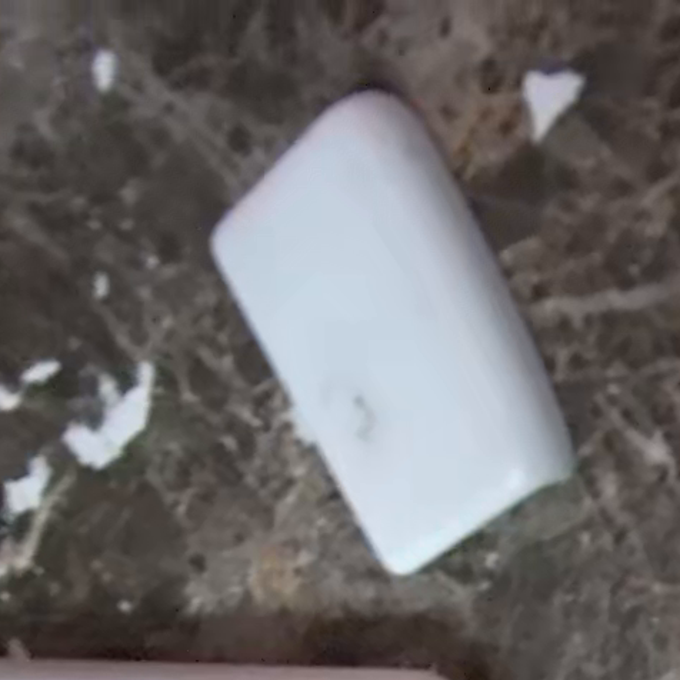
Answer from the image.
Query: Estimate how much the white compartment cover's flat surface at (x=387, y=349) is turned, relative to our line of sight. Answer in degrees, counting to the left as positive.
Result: 37
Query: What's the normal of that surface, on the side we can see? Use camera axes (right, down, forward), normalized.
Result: x=-0.62, y=0.01, z=-0.78
